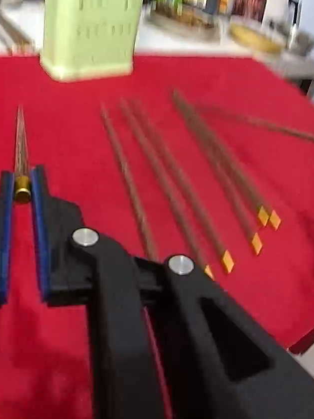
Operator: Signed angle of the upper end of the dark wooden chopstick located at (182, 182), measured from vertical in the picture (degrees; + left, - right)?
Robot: 32
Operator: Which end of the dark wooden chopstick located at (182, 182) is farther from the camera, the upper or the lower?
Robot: The upper end
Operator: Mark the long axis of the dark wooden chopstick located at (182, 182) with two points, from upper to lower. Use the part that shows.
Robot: (124, 98) and (233, 270)
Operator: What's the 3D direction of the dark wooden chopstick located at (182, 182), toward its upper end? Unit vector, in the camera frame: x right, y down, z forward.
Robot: x=-0.41, y=-0.76, z=0.50
